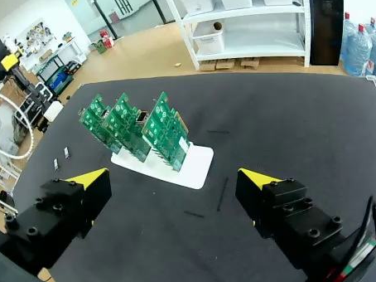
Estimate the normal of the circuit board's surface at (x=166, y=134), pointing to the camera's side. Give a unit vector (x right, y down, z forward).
x=0.89, y=0.13, z=-0.43
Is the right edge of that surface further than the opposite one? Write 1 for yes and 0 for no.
1
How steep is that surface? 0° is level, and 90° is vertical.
89°.
